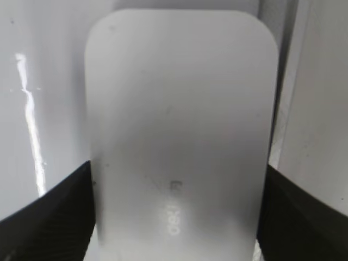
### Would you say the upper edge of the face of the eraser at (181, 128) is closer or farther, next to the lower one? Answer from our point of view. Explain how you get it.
Normal (right, down, forward): [-0.06, 0.30, -0.95]
Result: Closer

